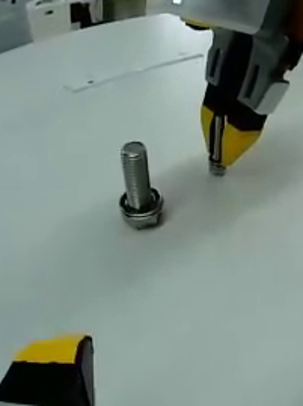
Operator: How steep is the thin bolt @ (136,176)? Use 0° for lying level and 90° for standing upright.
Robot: 85 deg.
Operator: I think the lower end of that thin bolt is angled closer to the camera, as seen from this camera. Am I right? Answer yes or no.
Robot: No.
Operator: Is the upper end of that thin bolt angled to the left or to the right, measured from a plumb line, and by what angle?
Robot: 0 deg.
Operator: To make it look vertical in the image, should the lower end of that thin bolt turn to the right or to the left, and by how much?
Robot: Turn it to the left by 7 deg.
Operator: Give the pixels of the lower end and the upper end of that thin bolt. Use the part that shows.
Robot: (140,210) and (132,142)
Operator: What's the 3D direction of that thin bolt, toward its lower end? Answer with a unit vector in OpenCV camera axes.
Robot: (0.09, 0.80, 0.60)
